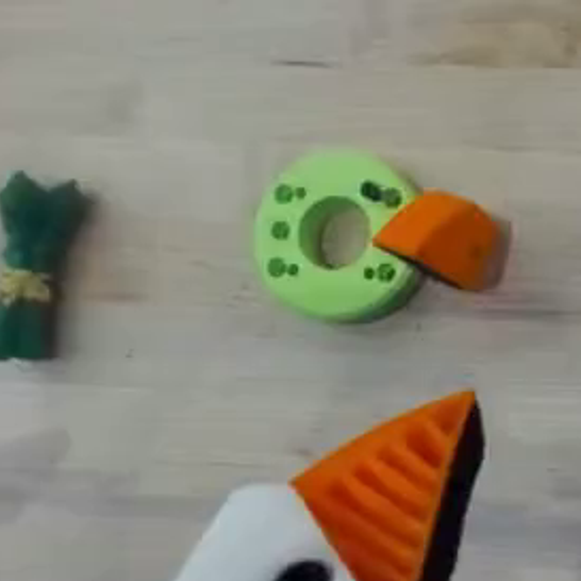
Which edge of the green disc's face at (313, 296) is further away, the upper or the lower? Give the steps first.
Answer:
Normal (right, down, forward): x=-0.49, y=-0.16, z=-0.86
Result: the upper edge
